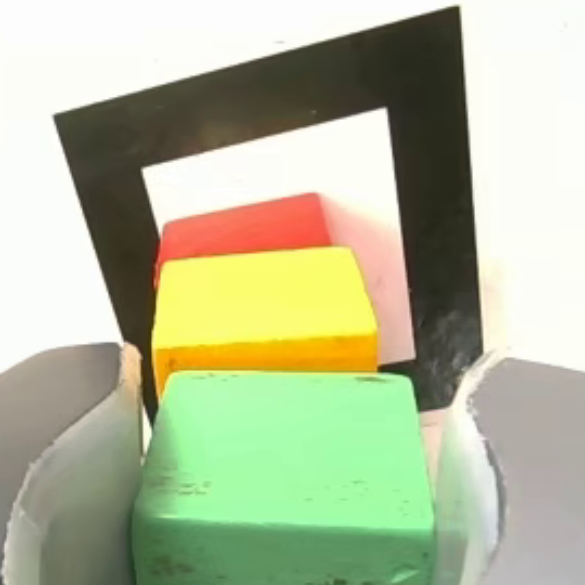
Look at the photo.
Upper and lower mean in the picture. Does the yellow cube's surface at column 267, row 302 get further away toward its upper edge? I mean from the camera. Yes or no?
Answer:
Yes.
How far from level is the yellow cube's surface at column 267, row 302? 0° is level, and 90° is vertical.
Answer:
88 degrees.
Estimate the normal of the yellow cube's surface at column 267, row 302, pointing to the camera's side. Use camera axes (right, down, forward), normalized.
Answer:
(-0.03, -0.90, -0.44)
